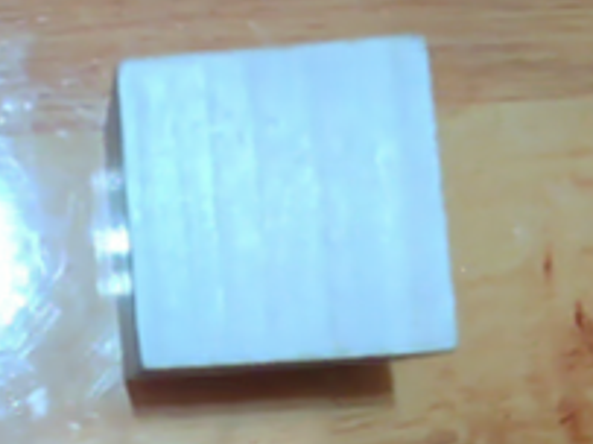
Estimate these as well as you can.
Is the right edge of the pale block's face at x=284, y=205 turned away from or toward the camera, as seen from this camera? away from the camera
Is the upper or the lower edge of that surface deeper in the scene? the upper edge
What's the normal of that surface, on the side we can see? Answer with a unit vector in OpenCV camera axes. x=0.20, y=-0.15, z=-0.97
